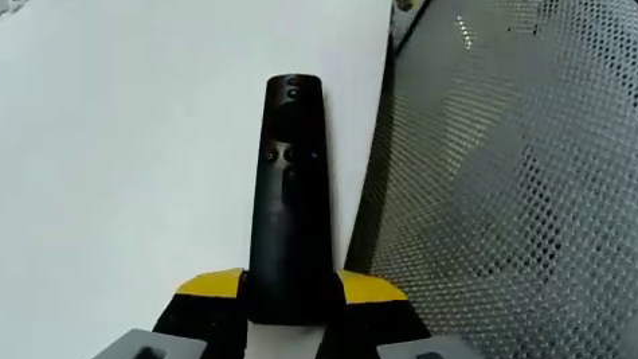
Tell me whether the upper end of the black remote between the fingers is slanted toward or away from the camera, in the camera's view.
Away
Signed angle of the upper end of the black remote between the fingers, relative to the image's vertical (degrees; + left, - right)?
-2
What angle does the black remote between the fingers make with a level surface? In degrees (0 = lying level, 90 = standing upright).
2°
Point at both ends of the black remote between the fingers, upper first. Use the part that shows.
296,74 and 287,325
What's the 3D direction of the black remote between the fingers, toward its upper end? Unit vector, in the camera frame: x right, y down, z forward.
x=-0.02, y=-0.90, z=0.44
